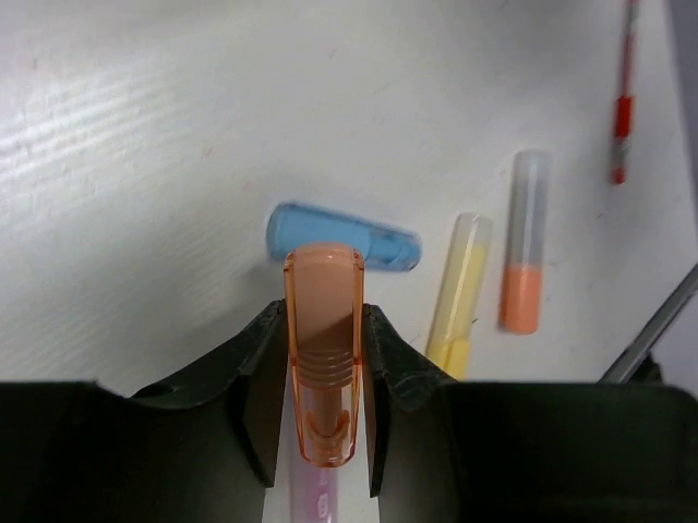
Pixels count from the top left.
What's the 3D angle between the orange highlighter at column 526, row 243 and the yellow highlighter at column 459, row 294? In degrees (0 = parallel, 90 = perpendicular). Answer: 10 deg.
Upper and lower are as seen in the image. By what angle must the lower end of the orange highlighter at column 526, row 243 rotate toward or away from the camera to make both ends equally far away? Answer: Turn it 4 deg away from the camera.
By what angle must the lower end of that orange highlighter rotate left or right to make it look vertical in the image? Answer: Turn it 4 deg right.
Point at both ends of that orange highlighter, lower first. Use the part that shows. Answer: column 519, row 334 and column 532, row 150
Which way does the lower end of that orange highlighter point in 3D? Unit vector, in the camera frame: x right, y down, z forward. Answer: [-0.07, 1.00, -0.01]
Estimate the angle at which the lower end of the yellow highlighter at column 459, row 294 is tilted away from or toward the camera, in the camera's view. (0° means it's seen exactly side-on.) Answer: 3 deg toward the camera.
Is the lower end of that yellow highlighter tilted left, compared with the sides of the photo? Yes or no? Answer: Yes.
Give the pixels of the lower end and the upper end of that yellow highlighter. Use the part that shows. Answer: column 442, row 375 and column 477, row 214
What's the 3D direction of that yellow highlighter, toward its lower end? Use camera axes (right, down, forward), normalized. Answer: [-0.22, 0.97, -0.07]
